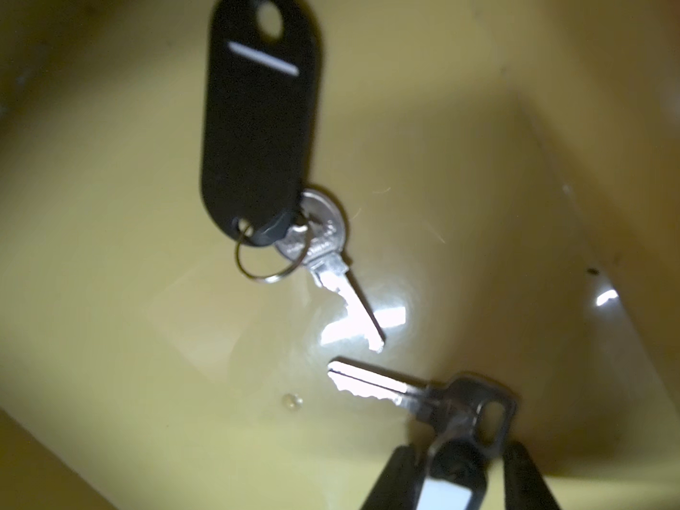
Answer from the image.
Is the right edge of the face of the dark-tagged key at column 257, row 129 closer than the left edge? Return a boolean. True
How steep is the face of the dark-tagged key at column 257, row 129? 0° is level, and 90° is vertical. 0 degrees
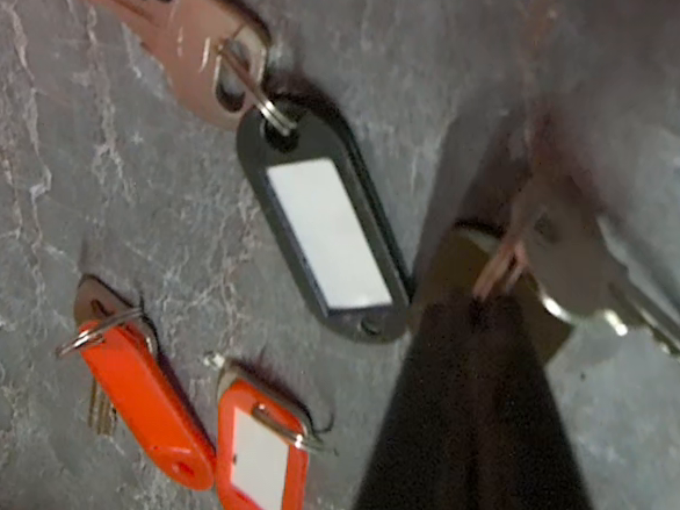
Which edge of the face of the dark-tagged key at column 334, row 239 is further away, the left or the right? Left
